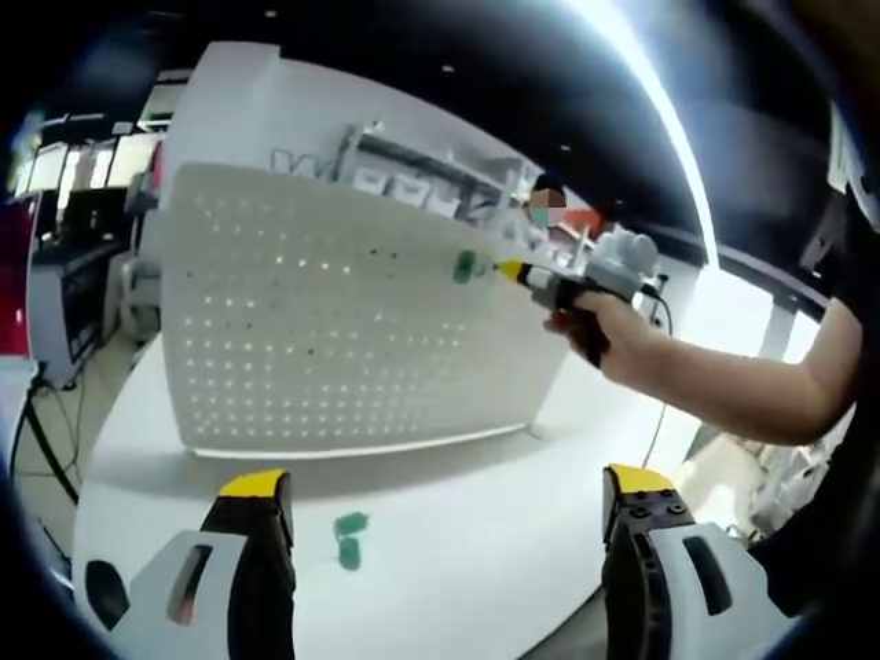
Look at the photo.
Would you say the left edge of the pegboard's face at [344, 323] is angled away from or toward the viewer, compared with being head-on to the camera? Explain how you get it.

Normal (right, down, forward): [0.49, 0.39, -0.78]
Result: toward

